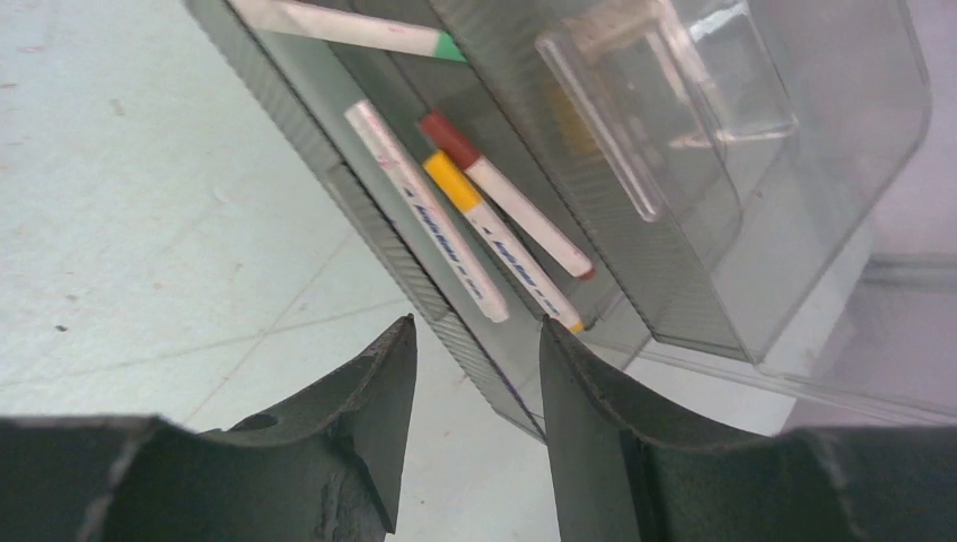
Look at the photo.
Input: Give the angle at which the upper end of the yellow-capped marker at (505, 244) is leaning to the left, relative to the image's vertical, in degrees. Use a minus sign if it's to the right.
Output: 40
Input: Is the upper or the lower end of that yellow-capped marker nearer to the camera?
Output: the upper end
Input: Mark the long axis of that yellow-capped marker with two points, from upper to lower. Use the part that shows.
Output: (431, 156) and (579, 332)
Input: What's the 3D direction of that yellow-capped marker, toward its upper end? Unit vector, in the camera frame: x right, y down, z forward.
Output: (-0.62, -0.70, -0.34)
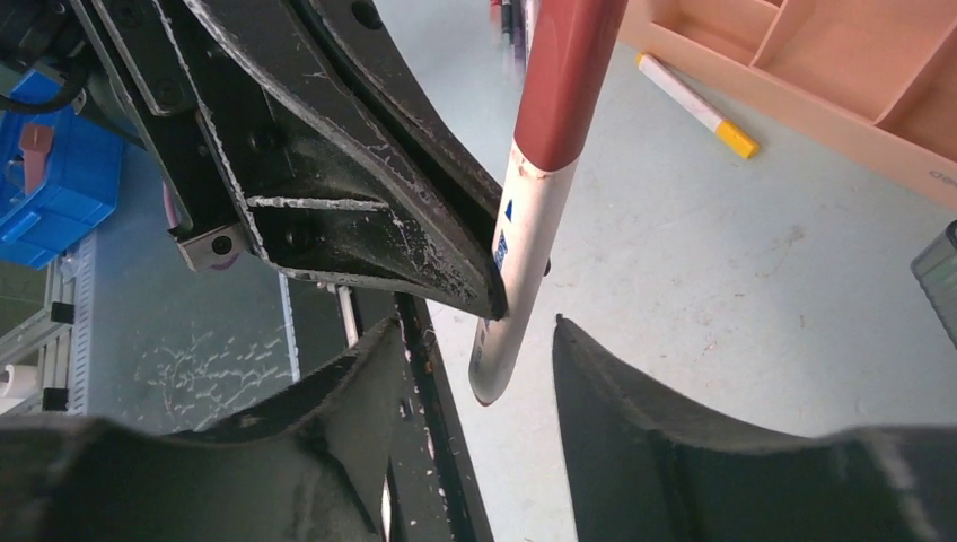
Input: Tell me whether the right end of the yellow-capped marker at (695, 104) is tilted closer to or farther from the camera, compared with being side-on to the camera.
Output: closer to the camera
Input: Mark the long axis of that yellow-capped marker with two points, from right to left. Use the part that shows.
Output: (754, 154) and (637, 56)
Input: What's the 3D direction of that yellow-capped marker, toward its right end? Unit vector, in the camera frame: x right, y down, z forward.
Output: (0.45, 0.74, -0.50)
